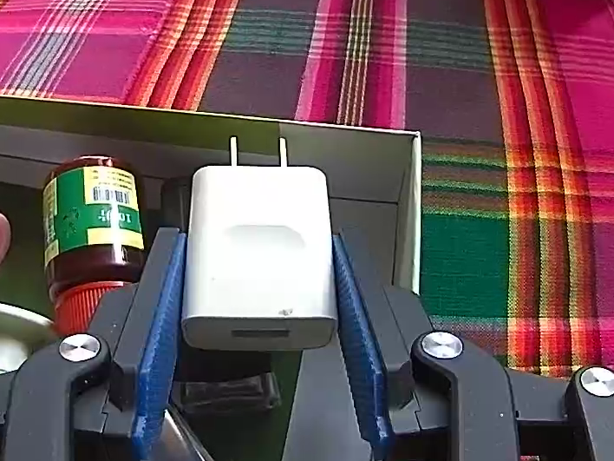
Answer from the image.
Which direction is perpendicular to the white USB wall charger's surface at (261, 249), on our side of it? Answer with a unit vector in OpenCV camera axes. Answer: [0.09, -0.50, -0.86]
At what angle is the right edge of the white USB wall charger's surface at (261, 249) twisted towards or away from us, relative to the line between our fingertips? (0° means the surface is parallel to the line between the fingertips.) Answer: 0°
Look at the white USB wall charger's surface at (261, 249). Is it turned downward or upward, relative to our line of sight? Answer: Up
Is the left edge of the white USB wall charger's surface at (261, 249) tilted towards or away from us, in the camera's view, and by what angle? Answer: Towards by 2°
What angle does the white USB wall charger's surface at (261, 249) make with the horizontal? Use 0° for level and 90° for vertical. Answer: 7°
